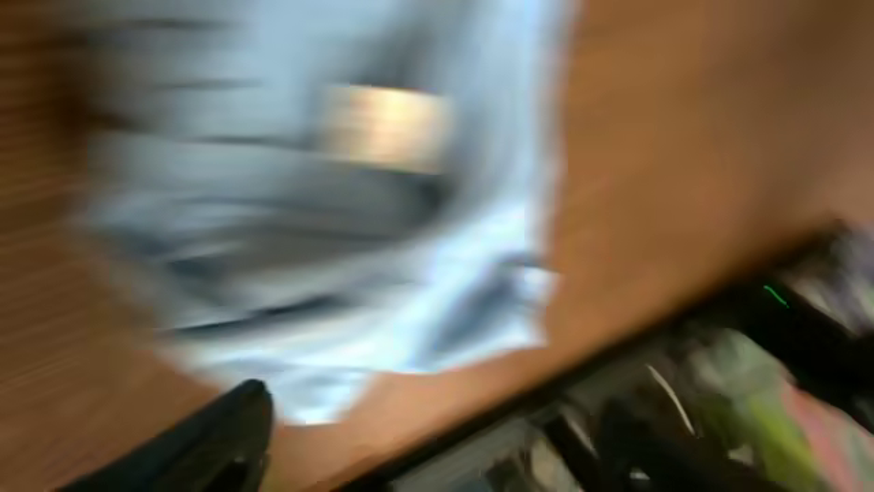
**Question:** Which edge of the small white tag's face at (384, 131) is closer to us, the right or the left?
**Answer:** left

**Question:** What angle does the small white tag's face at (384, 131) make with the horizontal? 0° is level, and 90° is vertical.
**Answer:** 5 deg

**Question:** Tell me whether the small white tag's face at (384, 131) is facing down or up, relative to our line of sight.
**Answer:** down

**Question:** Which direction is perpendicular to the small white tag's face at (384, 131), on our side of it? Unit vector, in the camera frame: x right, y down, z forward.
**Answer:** (0.36, 0.51, -0.78)

